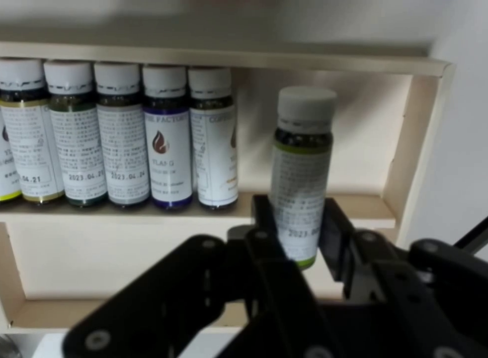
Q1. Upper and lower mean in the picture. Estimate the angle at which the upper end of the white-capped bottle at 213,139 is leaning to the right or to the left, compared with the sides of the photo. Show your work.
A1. Ends: upper 208,66; lower 218,209
Result: 4 deg to the left

